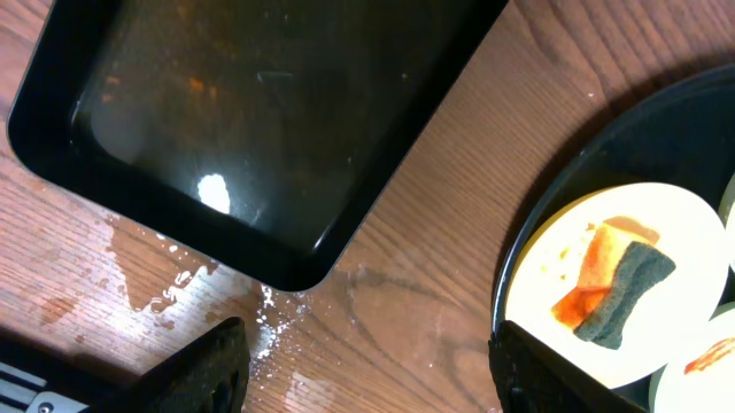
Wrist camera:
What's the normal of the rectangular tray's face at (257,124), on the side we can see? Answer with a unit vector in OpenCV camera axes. [0.11, 0.31, -0.95]
